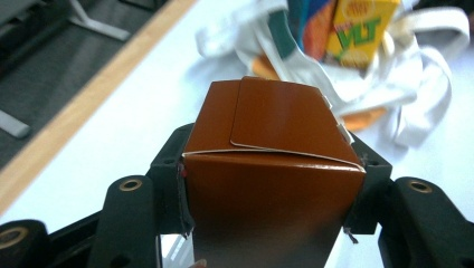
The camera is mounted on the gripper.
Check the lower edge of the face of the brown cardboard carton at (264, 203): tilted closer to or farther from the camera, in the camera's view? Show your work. Normal (right, down, forward): x=-0.05, y=0.49, z=-0.87
Result: farther
